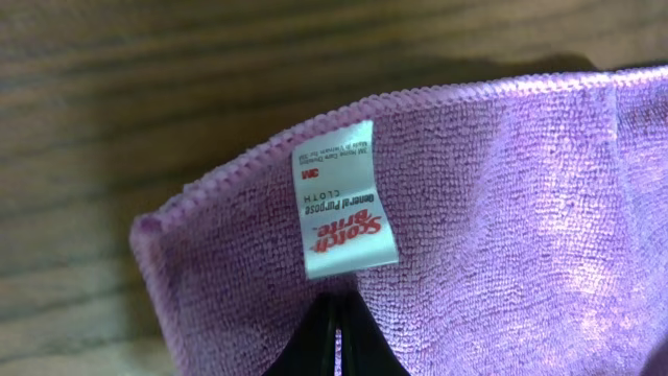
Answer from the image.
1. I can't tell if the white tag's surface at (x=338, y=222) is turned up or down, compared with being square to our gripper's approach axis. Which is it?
up
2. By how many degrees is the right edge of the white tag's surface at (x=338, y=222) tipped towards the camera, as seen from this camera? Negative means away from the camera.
-12
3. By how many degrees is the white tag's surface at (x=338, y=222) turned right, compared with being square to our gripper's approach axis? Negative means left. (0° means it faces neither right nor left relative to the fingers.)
13
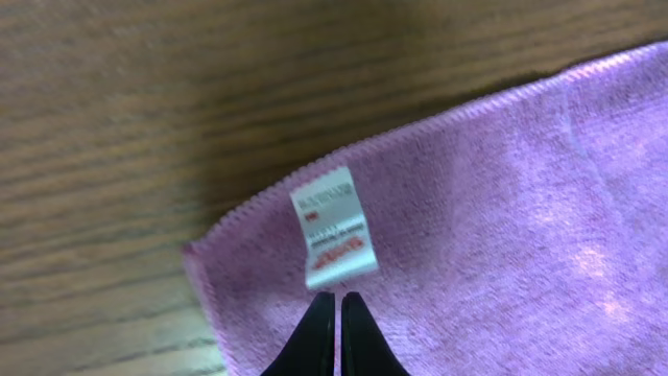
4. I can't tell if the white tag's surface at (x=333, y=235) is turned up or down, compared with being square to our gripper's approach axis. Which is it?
up
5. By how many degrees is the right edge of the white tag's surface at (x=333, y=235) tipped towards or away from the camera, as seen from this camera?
away from the camera by 4 deg
